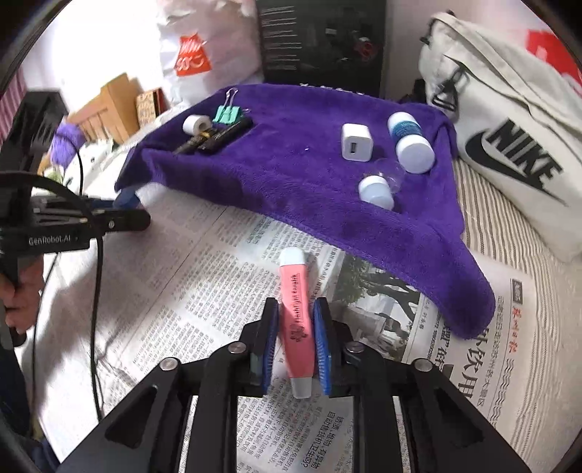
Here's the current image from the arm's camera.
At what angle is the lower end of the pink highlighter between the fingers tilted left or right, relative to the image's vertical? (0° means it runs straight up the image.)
4° right
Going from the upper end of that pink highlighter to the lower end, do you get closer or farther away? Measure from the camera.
Closer
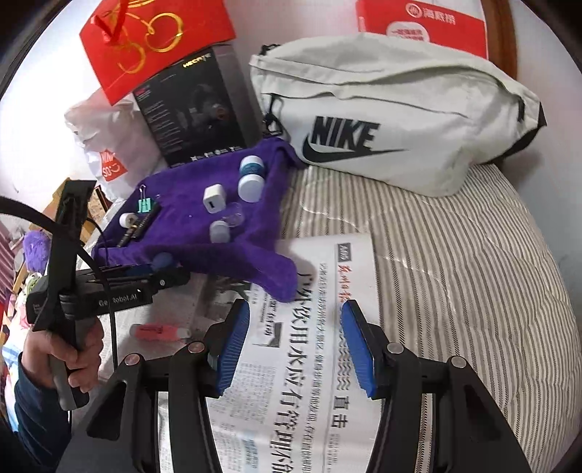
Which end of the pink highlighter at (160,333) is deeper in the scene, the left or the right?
The left end
